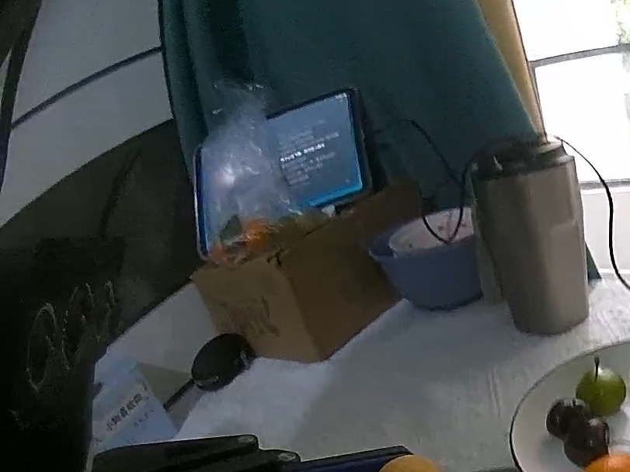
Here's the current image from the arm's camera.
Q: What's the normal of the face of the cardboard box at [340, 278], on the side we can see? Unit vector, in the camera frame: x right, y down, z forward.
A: [0.58, -0.09, -0.81]
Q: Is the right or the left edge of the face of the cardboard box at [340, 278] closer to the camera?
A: left
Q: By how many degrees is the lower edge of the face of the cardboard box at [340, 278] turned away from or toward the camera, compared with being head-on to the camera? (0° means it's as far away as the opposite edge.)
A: 2 degrees toward
